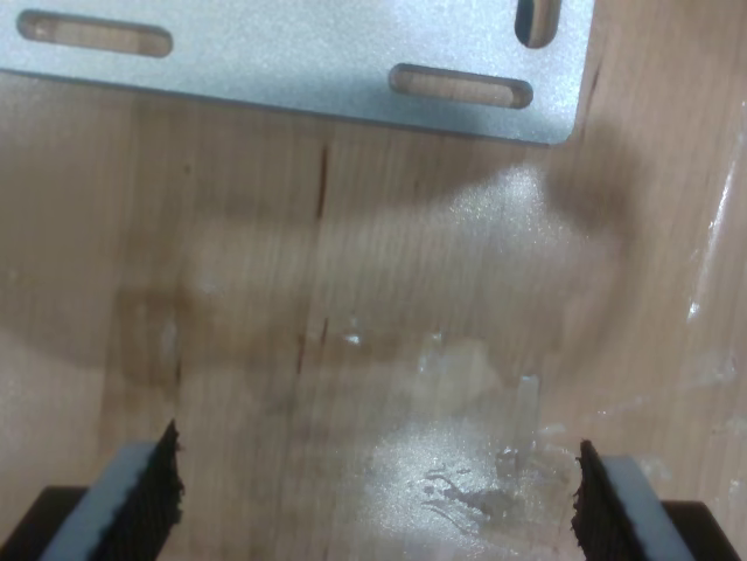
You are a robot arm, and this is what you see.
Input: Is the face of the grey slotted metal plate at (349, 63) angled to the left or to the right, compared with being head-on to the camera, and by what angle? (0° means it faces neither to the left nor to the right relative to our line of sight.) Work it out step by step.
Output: Normal (right, down, forward): (0.04, 0.20, -0.98)
Result: 1 degree right.
